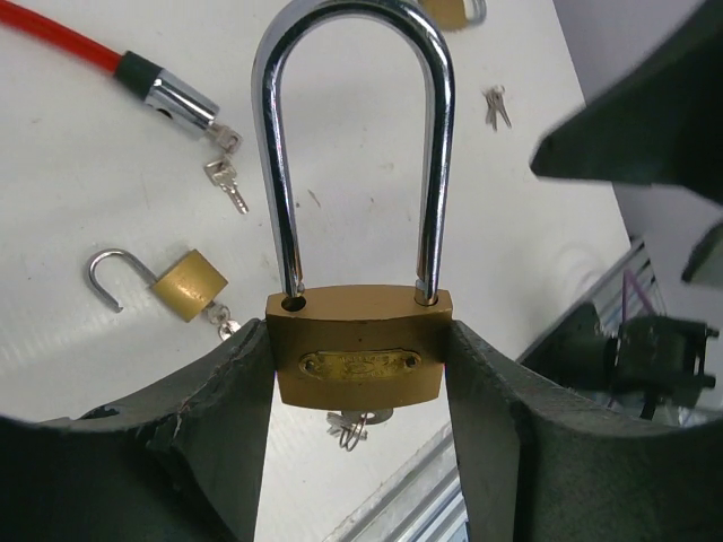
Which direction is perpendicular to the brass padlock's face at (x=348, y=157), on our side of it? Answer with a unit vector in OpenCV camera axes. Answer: [0.57, -0.11, -0.81]
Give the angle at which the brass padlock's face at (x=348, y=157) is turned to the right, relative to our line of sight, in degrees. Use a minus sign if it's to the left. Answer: 35
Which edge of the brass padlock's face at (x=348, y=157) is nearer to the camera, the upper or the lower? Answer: lower
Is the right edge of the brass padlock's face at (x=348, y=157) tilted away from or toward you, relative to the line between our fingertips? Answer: away
